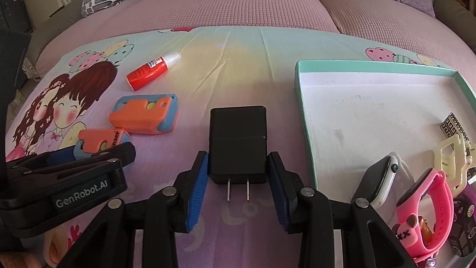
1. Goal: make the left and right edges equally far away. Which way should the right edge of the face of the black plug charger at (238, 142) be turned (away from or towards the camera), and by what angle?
turn it 5° away from the camera
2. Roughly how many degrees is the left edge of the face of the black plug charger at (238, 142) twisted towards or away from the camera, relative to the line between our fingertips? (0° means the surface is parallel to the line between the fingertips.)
6° away
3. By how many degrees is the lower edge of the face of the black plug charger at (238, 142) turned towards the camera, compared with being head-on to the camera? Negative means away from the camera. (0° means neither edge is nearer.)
24
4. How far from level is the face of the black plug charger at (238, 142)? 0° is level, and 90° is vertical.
6°
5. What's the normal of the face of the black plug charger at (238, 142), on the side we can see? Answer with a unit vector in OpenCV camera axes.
[-0.09, -0.44, -0.89]
